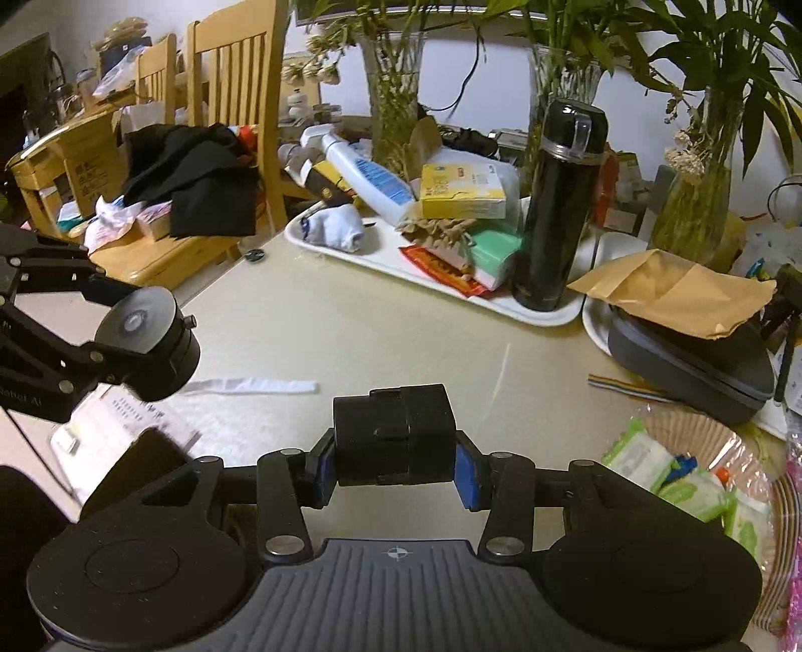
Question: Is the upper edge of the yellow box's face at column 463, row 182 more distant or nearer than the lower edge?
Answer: more distant

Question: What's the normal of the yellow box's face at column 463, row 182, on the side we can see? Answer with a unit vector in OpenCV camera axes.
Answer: [-0.11, -0.67, -0.73]

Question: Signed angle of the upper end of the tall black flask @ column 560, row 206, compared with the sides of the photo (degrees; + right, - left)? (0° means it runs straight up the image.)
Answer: 15

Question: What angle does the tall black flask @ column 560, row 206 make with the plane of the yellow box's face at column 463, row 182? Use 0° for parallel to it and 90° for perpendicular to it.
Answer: 84 deg

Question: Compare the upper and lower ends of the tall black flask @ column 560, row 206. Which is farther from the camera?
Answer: the lower end

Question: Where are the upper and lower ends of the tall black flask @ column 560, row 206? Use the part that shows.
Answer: column 583, row 102 and column 530, row 308

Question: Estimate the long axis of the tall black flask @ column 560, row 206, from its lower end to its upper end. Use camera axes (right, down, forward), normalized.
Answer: [-0.01, -0.68, -0.74]

